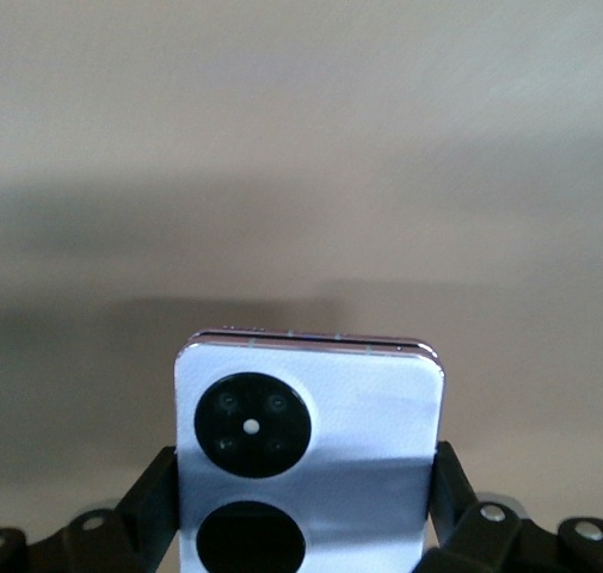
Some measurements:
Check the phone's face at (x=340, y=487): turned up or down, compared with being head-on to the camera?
down
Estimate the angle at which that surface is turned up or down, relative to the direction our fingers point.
5° down
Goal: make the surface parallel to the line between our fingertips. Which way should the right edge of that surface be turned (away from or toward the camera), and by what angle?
turn it 1° away from the camera
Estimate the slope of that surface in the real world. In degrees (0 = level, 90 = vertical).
6°
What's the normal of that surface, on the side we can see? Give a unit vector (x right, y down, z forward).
(-0.08, 0.20, -0.98)
